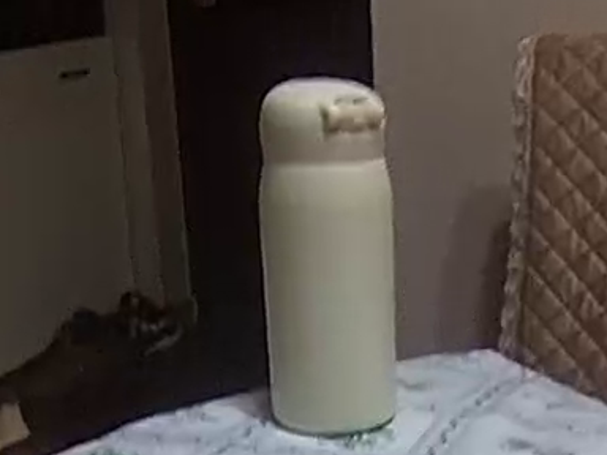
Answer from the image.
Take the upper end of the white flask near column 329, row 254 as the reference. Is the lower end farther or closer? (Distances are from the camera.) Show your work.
Ends: lower column 332, row 433; upper column 324, row 78
Axis, upper to lower (right, down, forward): [0.03, 0.98, 0.20]
Result: farther
